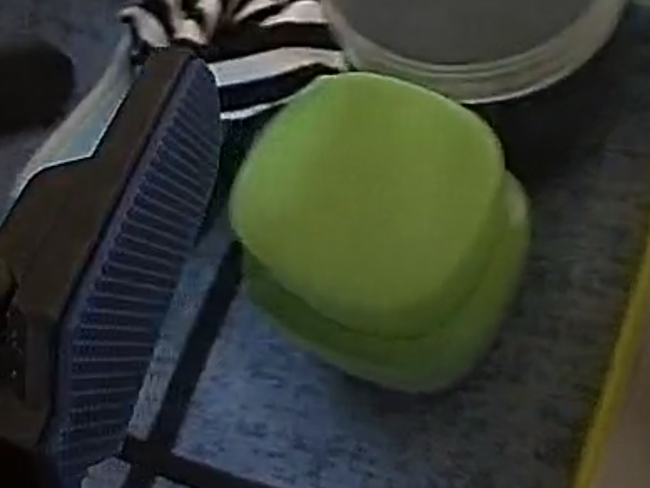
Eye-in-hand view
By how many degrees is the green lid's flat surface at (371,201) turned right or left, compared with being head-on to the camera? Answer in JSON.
{"direction": "left", "degrees": 10}
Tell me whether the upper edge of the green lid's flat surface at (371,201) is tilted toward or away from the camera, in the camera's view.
Away.
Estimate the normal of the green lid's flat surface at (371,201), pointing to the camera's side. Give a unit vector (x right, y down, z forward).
[-0.20, -0.34, -0.92]
